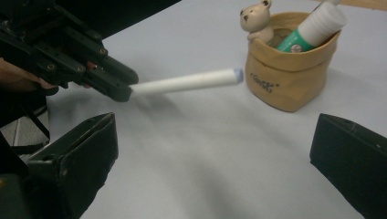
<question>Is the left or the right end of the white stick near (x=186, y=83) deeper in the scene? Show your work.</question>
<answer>Ends: right (x=243, y=75); left (x=129, y=91)
Axis, left to right (right, down, forward): [0.86, -0.05, -0.51]
Result: Left</answer>
